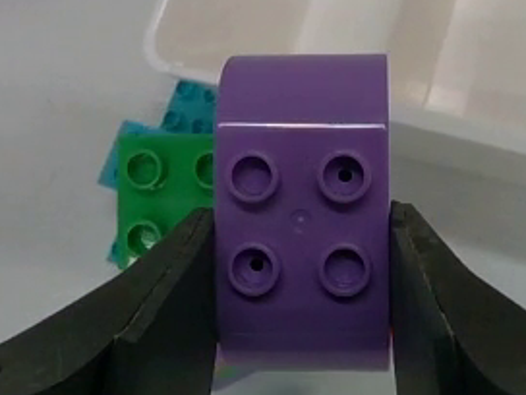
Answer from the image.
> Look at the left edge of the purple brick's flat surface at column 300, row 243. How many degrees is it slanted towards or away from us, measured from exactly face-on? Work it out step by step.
Normal (right, down, forward): (-0.10, 0.14, -0.99)
Result: 3° away from us
